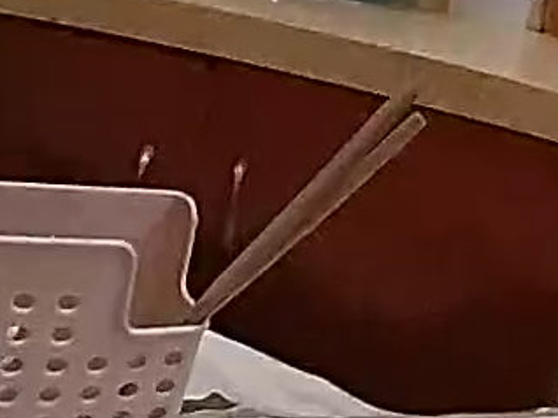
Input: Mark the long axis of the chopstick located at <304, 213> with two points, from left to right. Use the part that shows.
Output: <189, 321> and <416, 103>
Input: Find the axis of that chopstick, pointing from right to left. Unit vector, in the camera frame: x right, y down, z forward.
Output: (-0.71, 0.66, 0.24)
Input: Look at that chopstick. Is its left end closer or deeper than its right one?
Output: deeper
